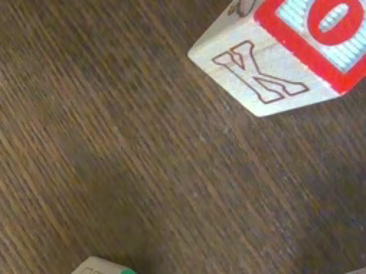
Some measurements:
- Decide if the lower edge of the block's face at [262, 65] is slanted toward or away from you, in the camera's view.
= away
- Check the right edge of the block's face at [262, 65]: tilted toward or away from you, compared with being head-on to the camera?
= toward
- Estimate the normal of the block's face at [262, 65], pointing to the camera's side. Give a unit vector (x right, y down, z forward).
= (-0.56, 0.71, -0.44)
